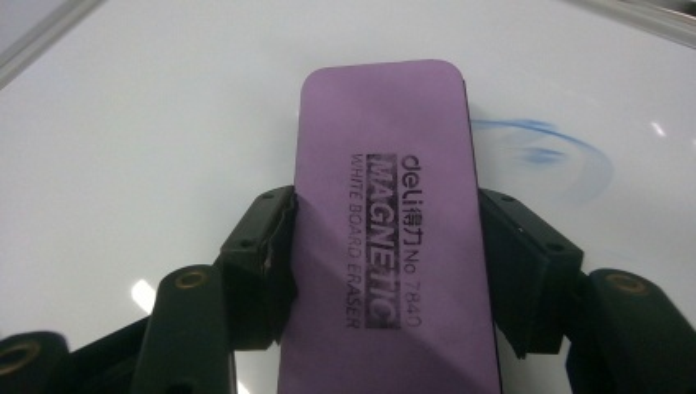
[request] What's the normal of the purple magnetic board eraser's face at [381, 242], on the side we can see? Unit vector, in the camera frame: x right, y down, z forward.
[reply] [-0.13, -0.28, -0.95]
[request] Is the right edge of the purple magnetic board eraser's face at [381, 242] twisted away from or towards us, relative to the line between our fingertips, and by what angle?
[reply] 8° towards
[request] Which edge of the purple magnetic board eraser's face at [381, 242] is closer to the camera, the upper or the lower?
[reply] Lower
